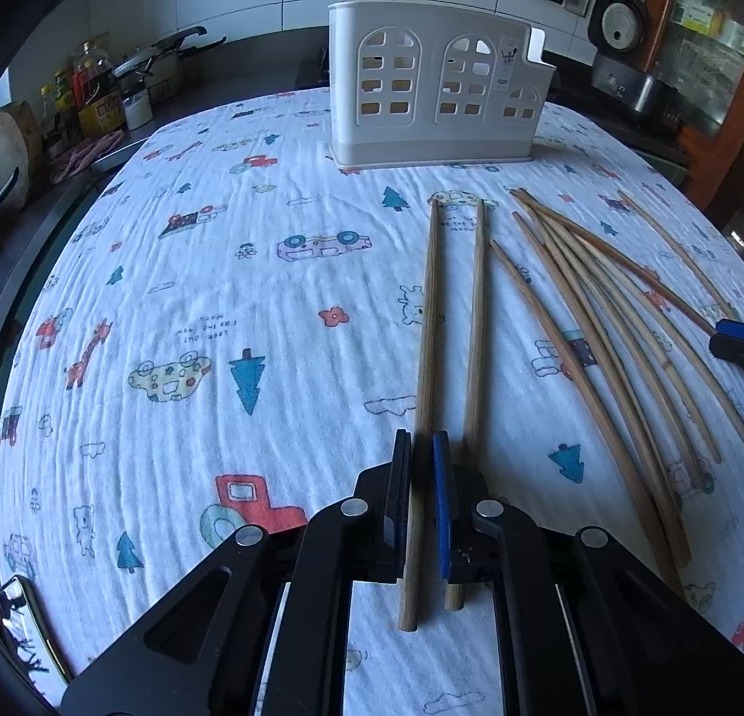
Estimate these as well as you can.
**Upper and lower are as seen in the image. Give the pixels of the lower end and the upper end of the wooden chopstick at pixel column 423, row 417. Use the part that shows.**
column 409, row 631 and column 436, row 199

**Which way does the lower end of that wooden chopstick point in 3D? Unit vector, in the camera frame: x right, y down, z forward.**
[-0.14, 0.85, -0.51]

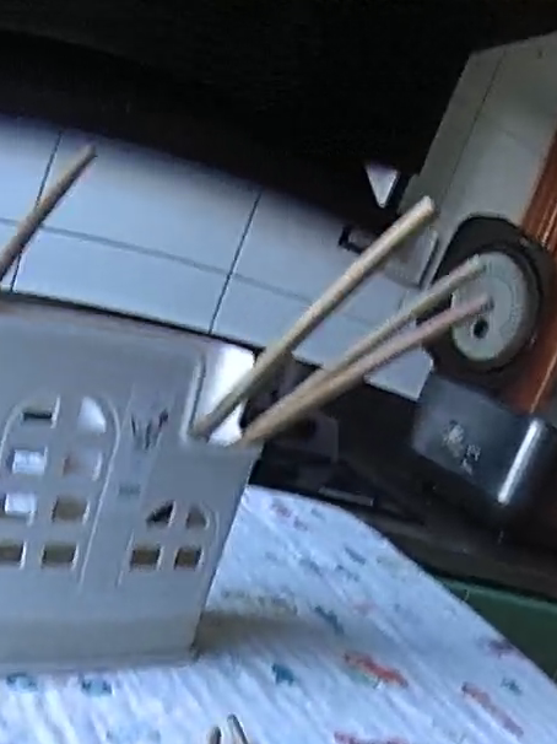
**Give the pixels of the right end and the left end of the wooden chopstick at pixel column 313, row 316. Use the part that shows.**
column 433, row 202 and column 197, row 438

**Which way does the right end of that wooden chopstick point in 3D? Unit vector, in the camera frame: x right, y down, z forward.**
[0.65, -0.71, -0.26]

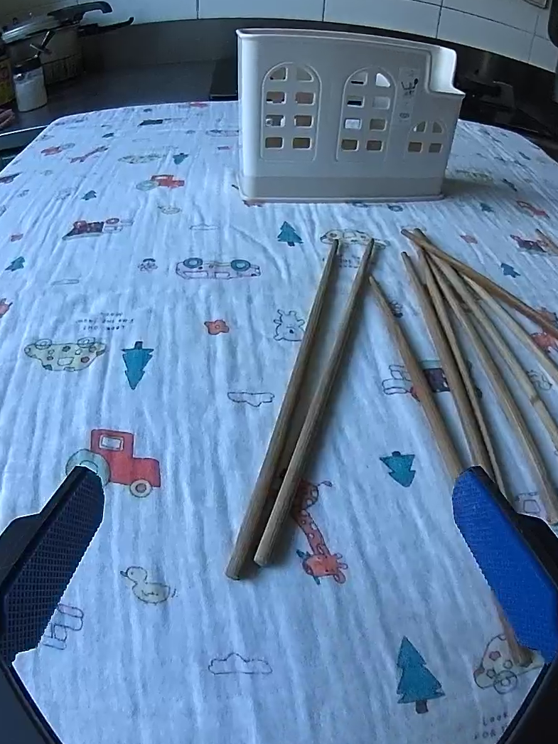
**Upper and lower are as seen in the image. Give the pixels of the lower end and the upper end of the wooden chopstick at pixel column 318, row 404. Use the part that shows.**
column 259, row 565 and column 372, row 241

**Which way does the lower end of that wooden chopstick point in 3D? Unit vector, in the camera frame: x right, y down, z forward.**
[-0.32, 0.71, -0.62]

